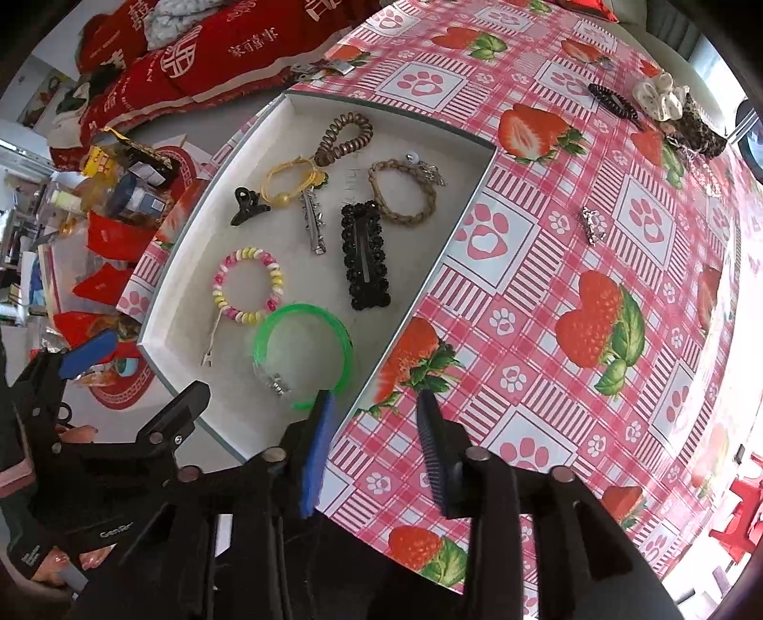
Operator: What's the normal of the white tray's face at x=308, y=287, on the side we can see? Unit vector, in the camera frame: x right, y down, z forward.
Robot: (-0.18, -0.12, -0.98)
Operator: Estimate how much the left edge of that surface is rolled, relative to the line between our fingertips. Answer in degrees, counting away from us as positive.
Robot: 12
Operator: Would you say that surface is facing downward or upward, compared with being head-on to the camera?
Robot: Up
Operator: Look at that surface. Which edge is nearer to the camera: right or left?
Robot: Right
